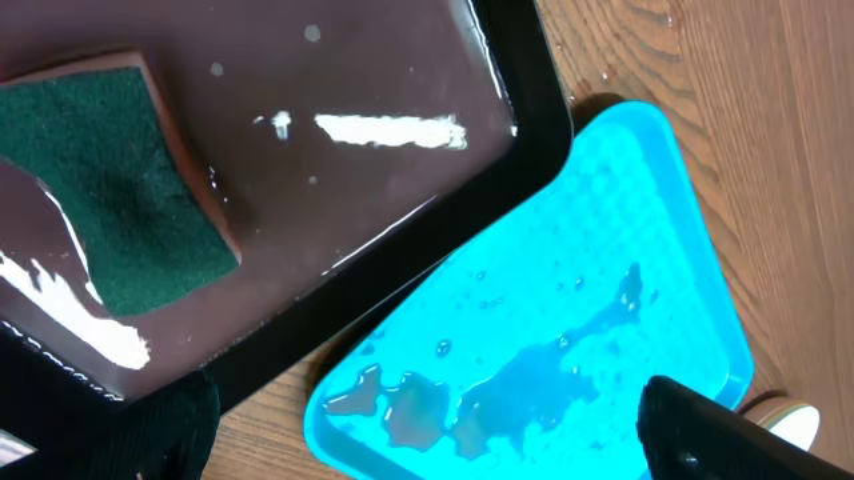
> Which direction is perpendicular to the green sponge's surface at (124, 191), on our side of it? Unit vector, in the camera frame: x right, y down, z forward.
[0.41, 0.33, -0.85]
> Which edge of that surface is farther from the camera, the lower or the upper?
Lower
